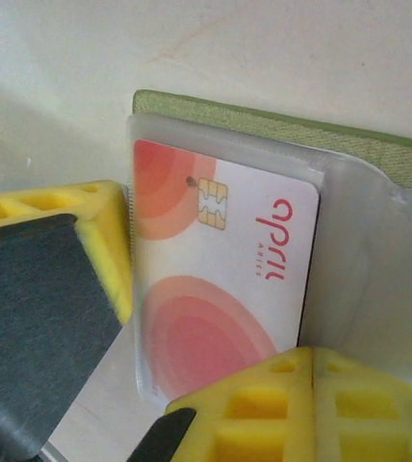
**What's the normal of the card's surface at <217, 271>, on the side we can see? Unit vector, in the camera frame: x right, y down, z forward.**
x=-0.62, y=0.28, z=-0.73

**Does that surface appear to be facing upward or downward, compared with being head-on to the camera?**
downward

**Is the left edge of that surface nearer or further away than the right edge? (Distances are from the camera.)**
further away

